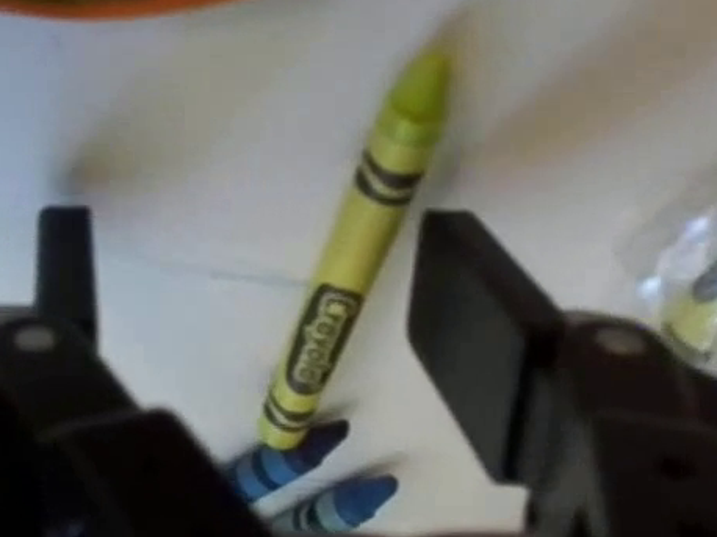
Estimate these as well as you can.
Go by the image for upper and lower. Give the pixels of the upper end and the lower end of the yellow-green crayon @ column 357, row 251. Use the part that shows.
column 440, row 52 and column 275, row 449
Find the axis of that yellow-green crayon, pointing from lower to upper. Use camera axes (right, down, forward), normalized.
[0.28, -0.66, -0.70]
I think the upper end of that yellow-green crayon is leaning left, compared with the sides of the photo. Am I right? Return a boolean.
false
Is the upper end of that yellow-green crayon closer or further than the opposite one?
closer
